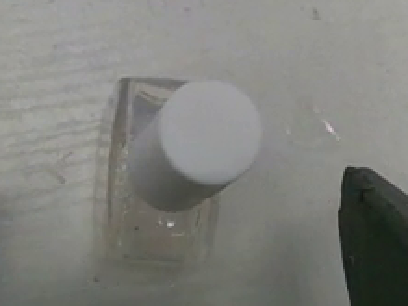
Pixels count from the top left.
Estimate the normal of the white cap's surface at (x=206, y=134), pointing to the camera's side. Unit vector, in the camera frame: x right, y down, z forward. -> x=0.18, y=-0.10, z=-0.98
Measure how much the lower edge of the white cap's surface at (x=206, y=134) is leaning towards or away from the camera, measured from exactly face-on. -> 7 deg towards.
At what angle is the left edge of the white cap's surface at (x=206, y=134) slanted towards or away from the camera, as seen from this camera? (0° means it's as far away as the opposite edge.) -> 11 deg towards.
